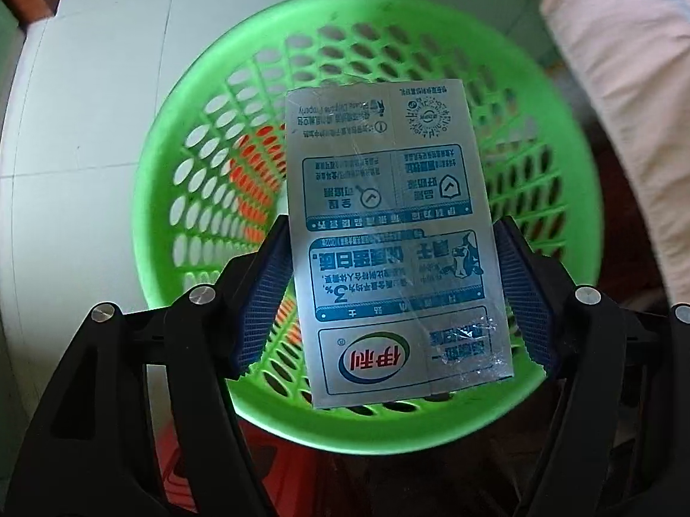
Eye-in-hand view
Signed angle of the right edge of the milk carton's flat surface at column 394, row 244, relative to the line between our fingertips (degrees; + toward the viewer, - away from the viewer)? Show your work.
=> Normal (right, down, forward): [-0.05, -0.03, -1.00]
Line between the fingertips: [0.99, 0.03, -0.12]
Result: -4
